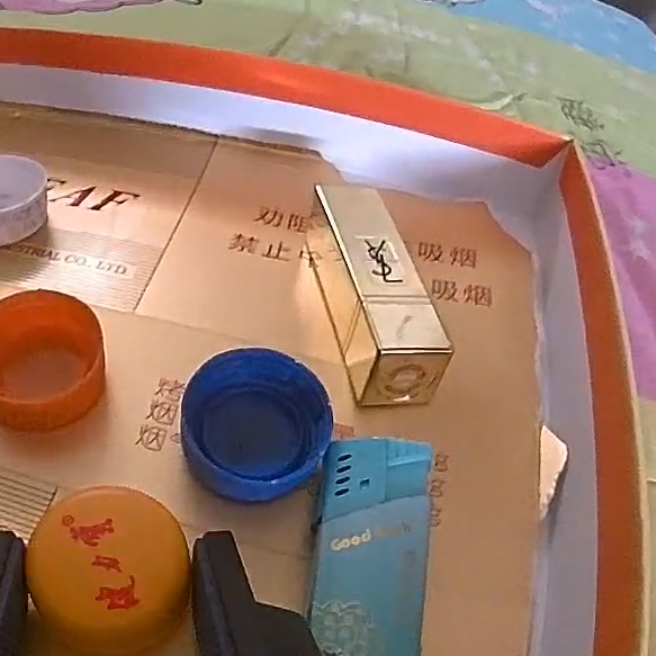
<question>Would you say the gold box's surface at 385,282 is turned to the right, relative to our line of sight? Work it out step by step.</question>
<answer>Normal (right, down, forward): (0.17, -0.69, -0.70)
Result: yes</answer>
